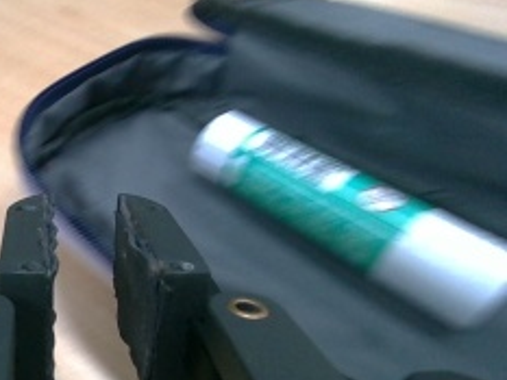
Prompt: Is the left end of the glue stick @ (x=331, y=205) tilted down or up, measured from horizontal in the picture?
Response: Up

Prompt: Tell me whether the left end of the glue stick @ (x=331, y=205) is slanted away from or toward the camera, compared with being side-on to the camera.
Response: Away from the camera

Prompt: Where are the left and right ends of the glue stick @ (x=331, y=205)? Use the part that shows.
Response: (x=202, y=130) and (x=503, y=302)

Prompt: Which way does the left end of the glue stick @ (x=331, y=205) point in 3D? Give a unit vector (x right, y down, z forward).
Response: [-0.79, -0.53, 0.30]

